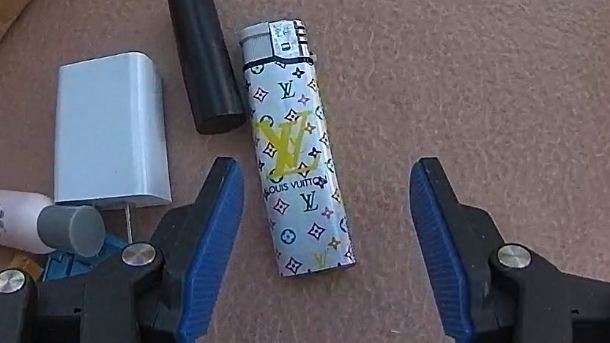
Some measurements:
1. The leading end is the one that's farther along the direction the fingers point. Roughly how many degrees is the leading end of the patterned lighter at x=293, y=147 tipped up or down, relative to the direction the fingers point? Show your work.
Ends: upper x=271, y=21; lower x=318, y=271
Axis, lower to upper (right, down, forward): [-0.19, -0.97, 0.16]
Fingers: [0.04, -0.50, 0.87]
Result: 51 degrees up.
